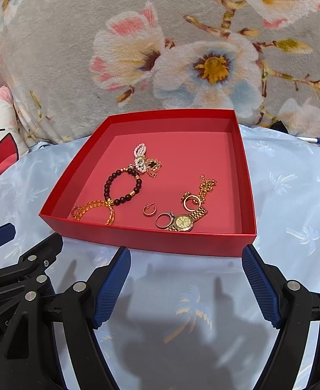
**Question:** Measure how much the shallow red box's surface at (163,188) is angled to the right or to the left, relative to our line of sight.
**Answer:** 12° left

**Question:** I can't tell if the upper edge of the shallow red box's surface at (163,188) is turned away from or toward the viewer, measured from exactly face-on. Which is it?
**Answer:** away

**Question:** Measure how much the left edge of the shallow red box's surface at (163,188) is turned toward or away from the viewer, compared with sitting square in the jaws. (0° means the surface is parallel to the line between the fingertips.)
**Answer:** 4° away

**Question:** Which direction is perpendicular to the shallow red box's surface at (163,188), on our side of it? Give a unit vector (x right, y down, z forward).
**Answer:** [-0.17, -0.64, -0.75]

